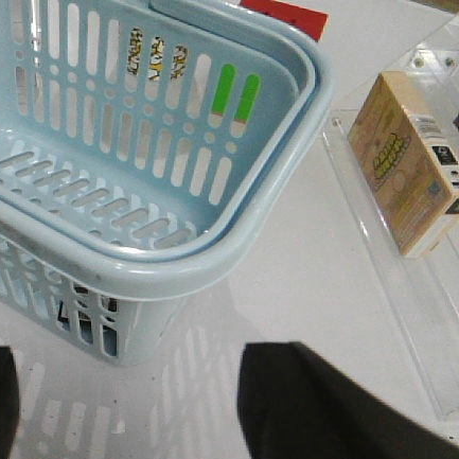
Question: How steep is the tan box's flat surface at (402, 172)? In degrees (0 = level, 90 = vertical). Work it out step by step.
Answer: Normal (right, down, forward): (-0.96, 0.01, -0.29)
Up: (0.22, -0.61, -0.77)
Result: 89 degrees

